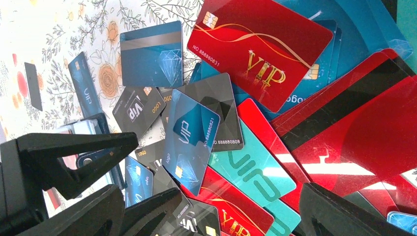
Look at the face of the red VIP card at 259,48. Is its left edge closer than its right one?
No

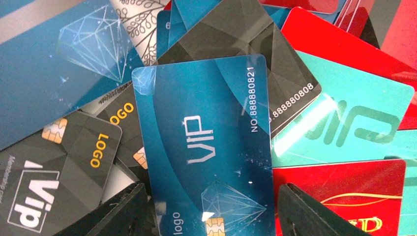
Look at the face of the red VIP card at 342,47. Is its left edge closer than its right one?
Yes

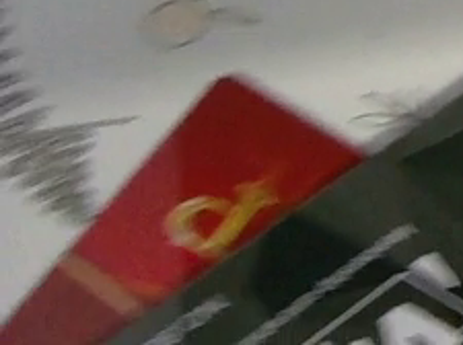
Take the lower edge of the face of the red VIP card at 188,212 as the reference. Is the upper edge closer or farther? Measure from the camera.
Closer

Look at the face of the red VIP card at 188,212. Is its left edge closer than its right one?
No

